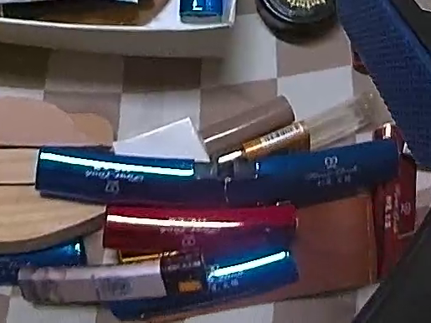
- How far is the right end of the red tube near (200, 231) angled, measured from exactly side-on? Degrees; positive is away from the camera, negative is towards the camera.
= 2
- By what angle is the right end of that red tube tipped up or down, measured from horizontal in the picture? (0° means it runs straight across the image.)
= 2° up.
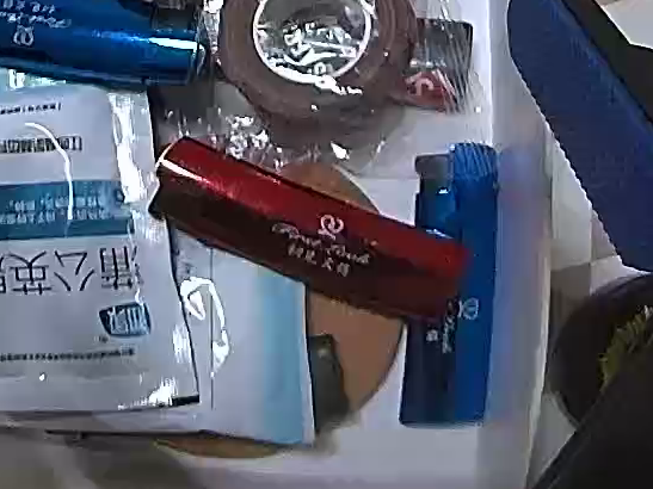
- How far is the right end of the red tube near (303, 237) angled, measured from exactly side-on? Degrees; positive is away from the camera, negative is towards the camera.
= 7
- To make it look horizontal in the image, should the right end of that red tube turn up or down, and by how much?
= Turn it 22° up.
